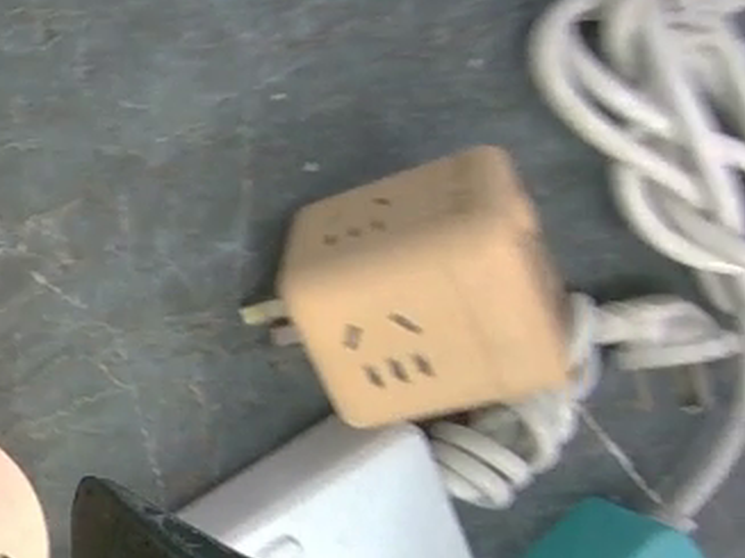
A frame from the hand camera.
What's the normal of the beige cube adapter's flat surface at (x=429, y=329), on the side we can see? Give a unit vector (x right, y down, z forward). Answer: (-0.03, 0.48, -0.88)
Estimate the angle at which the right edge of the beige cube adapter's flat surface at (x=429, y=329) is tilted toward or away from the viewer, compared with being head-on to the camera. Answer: 0 degrees.
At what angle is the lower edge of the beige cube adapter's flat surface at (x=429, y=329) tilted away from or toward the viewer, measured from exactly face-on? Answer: 31 degrees away.
